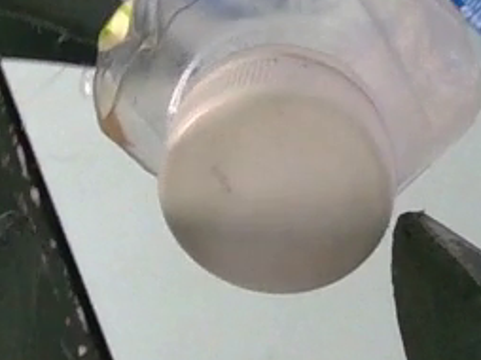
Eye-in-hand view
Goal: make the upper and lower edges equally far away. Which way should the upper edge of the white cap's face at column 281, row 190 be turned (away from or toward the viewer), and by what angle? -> turn it away from the viewer by 18°
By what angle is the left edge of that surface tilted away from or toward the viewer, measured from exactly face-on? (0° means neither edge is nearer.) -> away by 5°
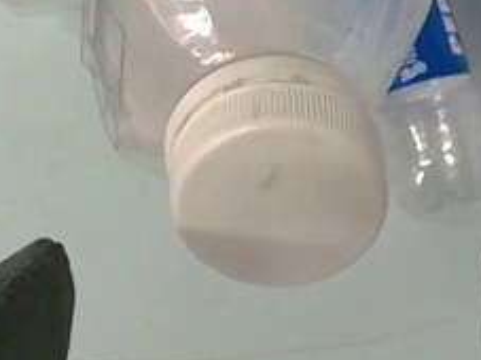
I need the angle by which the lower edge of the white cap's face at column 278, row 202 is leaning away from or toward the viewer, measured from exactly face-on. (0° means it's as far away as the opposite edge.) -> away by 38°
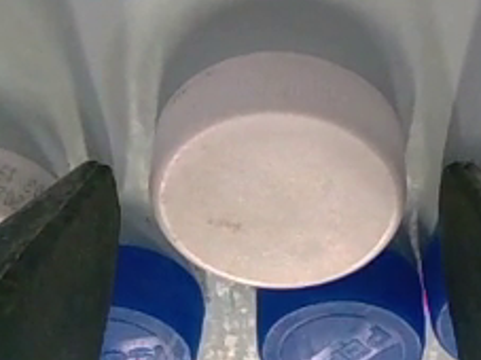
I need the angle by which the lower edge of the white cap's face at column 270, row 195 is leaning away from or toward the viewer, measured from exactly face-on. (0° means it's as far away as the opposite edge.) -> away by 39°
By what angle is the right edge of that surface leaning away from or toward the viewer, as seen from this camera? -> toward by 3°
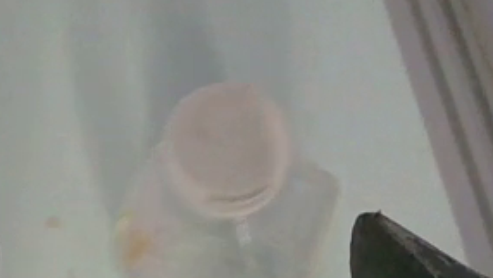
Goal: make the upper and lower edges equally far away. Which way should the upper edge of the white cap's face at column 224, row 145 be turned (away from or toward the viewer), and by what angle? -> turn it toward the viewer by 15°
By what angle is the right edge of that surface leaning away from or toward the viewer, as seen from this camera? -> away by 4°
